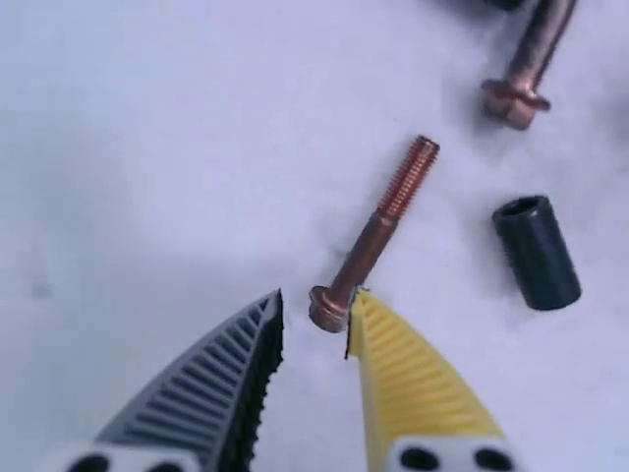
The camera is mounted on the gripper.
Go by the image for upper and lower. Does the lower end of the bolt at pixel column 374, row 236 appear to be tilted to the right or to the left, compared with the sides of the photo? left
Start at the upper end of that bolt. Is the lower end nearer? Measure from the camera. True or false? false
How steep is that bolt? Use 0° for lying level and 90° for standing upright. 4 degrees
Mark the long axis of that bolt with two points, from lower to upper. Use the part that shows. column 318, row 327 and column 433, row 141
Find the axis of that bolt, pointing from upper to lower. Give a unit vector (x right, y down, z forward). (-0.47, 0.83, 0.30)
